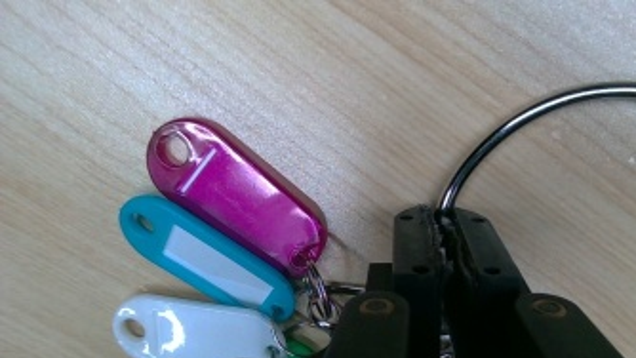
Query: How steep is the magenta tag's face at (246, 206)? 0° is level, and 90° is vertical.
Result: 3 deg.
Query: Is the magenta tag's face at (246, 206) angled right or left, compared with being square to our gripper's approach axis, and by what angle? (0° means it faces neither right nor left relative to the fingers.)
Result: Right by 2 deg.
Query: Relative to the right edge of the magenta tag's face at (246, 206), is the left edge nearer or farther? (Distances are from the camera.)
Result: Farther.
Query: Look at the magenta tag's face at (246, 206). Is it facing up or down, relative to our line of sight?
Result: Down.
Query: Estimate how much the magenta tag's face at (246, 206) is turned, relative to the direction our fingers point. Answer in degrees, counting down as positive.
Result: 0
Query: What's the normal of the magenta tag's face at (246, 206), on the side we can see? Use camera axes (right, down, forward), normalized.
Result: [-0.16, 0.19, -0.97]
